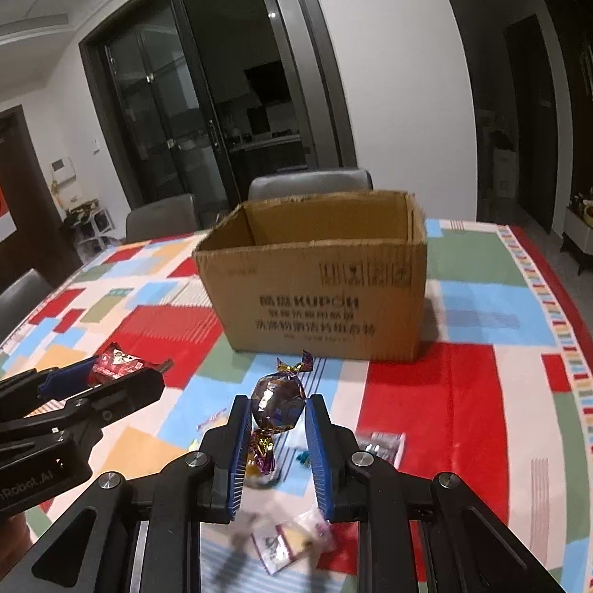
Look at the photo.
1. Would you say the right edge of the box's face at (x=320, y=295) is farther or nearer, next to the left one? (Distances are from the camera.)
Nearer
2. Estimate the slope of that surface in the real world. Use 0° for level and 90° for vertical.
88 degrees
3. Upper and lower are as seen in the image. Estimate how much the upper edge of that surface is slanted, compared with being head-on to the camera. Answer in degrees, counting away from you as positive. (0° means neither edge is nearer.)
-38
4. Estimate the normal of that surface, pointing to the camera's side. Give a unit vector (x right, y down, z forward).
[-0.25, 0.61, -0.75]
